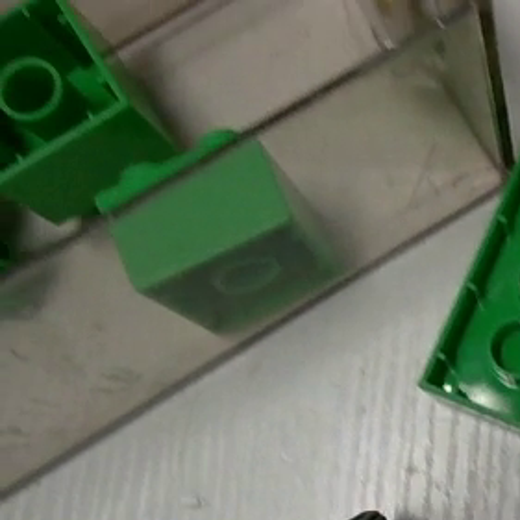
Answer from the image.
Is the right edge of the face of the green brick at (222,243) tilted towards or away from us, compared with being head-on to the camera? Away.
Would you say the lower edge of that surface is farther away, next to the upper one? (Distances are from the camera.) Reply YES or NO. YES
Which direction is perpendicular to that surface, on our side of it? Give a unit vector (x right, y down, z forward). [0.43, 0.77, -0.47]
